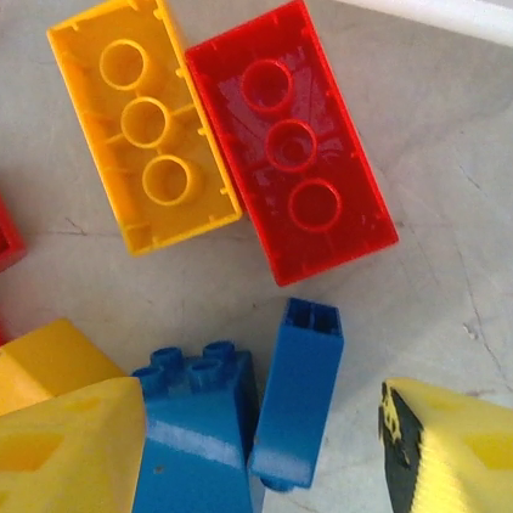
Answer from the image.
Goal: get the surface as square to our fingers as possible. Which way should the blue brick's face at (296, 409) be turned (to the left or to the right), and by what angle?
turn it right by 5°

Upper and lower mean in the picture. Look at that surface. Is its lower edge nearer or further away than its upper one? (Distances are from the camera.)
further away

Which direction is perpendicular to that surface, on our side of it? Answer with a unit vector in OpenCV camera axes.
x=-0.08, y=0.12, z=-0.99

